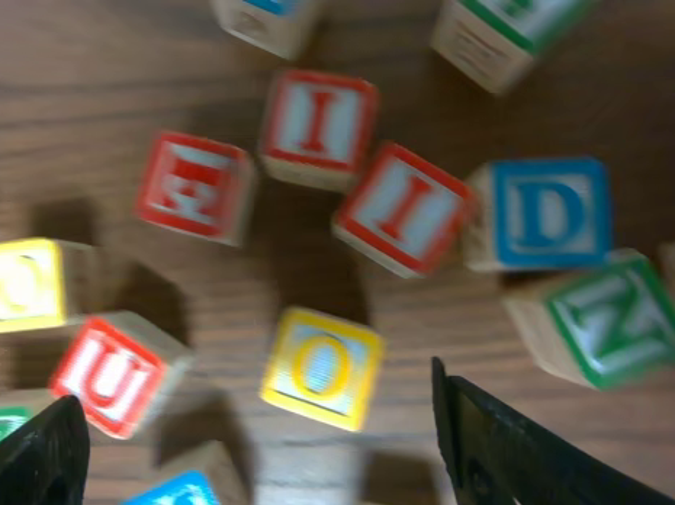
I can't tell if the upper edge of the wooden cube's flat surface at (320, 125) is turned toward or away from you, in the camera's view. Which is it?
away
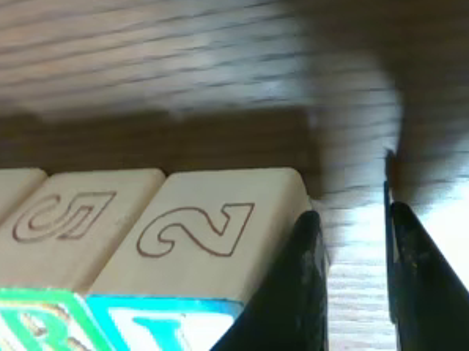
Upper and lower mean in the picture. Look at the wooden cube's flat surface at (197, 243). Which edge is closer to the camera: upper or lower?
lower
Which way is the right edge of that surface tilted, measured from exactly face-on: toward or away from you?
toward
